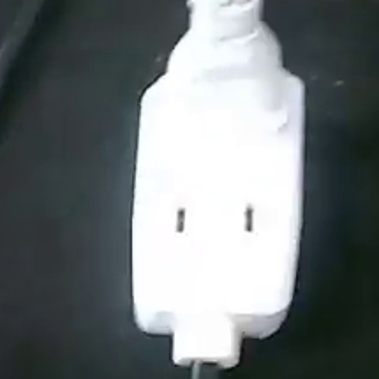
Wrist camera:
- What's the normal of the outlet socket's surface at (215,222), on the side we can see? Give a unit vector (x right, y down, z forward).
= (0.01, -0.24, -0.97)
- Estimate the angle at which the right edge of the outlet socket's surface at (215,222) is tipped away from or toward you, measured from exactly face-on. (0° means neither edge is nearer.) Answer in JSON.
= {"direction": "away", "degrees": 2}
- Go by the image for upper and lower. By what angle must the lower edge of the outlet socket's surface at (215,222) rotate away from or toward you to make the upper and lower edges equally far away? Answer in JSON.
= {"turn": "away", "degrees": 12}
